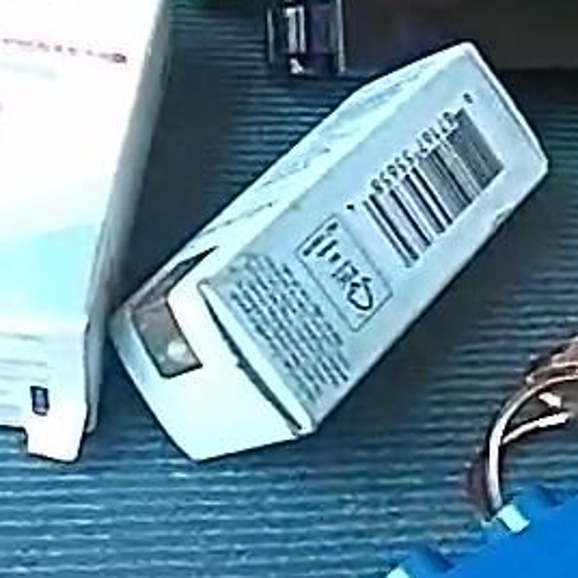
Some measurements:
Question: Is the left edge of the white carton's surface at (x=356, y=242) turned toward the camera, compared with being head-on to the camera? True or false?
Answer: true

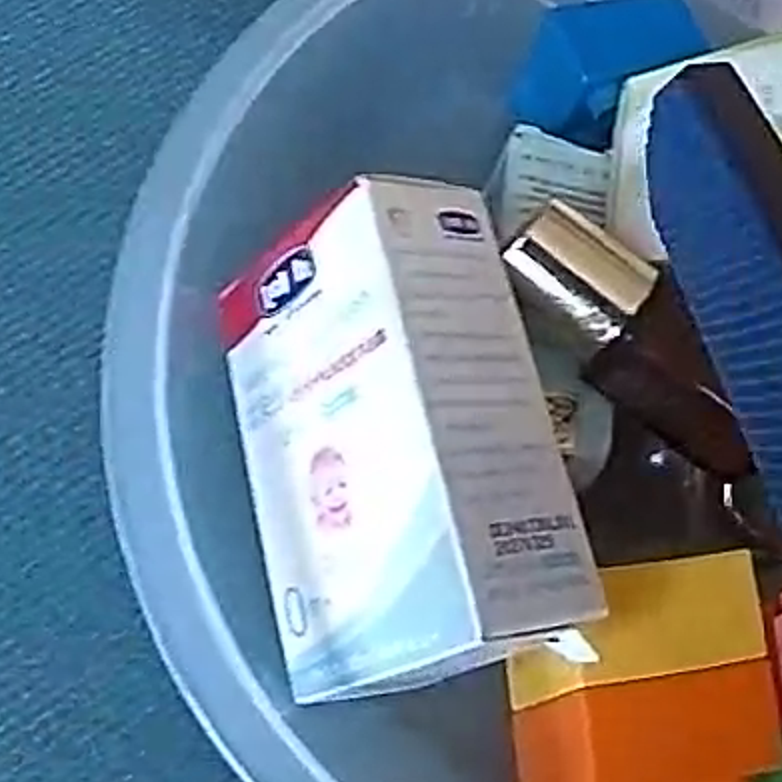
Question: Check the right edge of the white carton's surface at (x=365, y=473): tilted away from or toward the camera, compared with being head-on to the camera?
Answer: toward

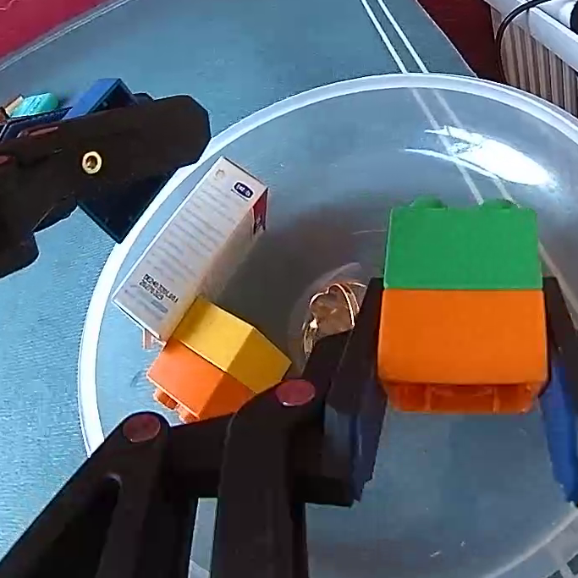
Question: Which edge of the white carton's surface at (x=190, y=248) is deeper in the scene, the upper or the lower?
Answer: upper

